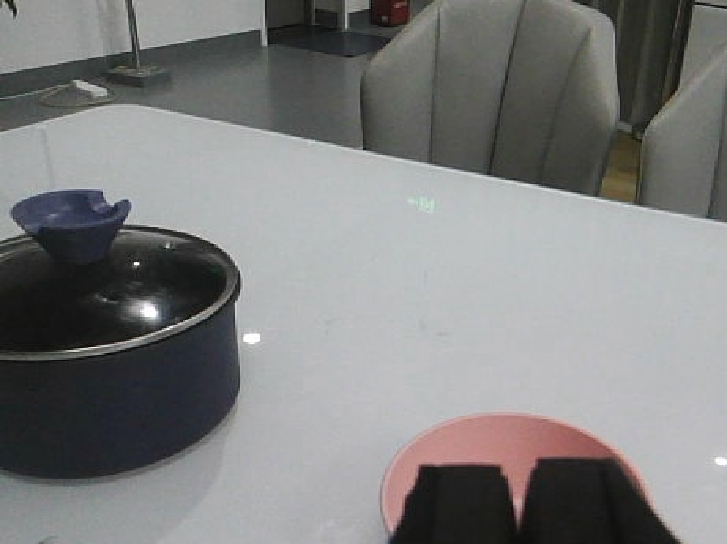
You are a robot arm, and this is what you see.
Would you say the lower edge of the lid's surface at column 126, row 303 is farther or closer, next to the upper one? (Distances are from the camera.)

closer

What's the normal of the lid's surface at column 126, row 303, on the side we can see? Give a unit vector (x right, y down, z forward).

[0.05, -0.83, -0.55]

